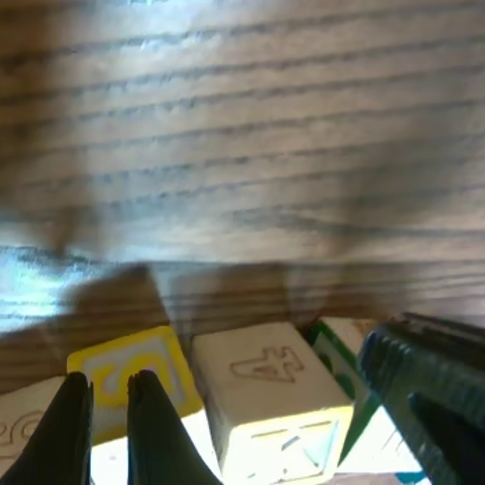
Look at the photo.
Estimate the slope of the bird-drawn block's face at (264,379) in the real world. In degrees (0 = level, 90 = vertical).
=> 86°.
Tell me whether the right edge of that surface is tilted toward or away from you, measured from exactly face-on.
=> Away from me.
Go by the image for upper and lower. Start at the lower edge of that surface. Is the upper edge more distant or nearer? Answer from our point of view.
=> More distant.
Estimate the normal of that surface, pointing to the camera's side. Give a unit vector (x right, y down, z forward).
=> (0.08, -0.83, -0.56)
